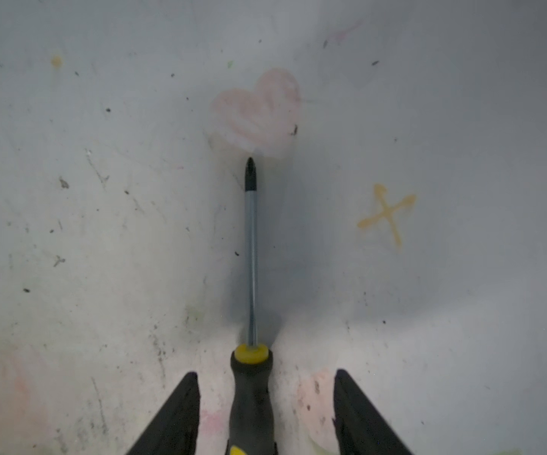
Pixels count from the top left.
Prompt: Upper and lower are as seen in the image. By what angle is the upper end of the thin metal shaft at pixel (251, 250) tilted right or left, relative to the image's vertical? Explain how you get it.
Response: Ends: upper (250, 157); lower (253, 346)
Result: Left by 1 degree.

